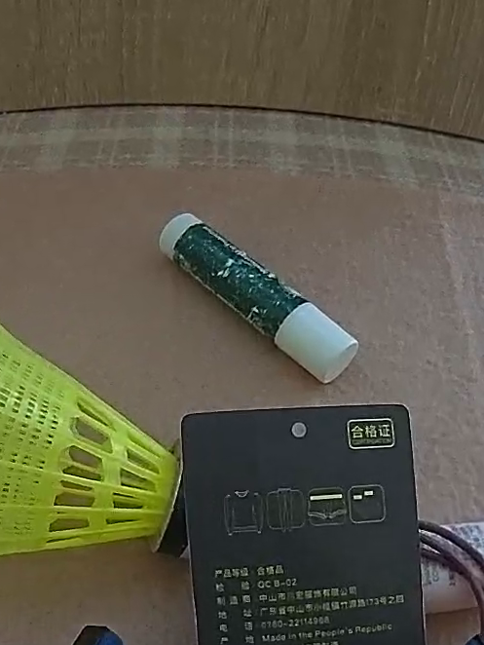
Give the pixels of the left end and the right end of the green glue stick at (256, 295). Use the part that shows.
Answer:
(166, 223) and (344, 369)
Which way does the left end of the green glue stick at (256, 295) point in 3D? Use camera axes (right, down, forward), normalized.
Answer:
(-0.69, -0.60, 0.39)
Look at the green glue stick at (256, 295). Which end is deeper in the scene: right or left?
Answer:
left
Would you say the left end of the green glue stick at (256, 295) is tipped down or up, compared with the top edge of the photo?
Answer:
up
